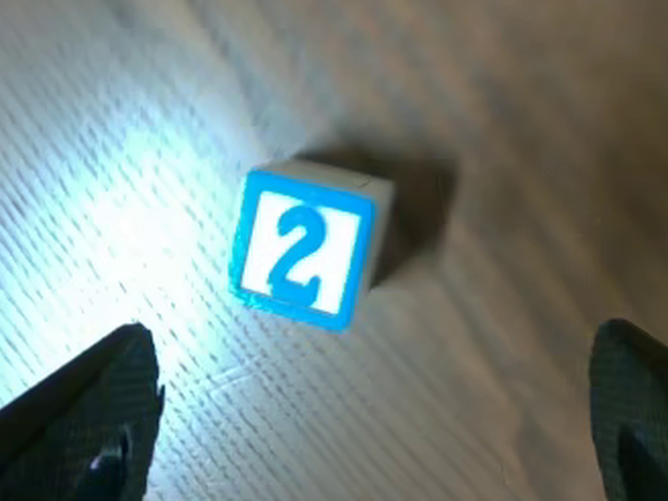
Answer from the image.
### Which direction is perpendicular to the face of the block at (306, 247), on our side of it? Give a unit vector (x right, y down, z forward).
(-0.19, 0.16, -0.97)

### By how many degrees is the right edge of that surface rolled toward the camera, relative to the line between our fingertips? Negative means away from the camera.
8

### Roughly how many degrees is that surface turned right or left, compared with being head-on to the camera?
Left by 13°.

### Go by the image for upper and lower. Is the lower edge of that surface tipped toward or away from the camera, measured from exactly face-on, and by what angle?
Away by 9°.

